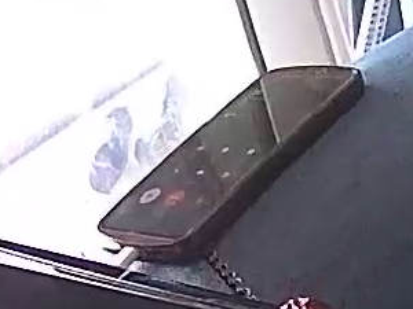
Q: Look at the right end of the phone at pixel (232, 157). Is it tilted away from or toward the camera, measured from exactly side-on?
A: away
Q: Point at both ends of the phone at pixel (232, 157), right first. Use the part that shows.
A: (351, 61) and (119, 259)
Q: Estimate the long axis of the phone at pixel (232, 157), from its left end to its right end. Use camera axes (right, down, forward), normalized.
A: (0.69, -0.52, 0.51)
